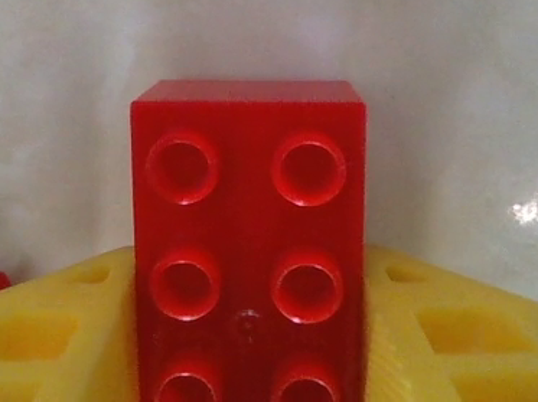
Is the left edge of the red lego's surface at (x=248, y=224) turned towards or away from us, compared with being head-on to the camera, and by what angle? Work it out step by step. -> Normal (right, down, forward): [-0.01, 0.32, -0.95]
Result: 2° away.
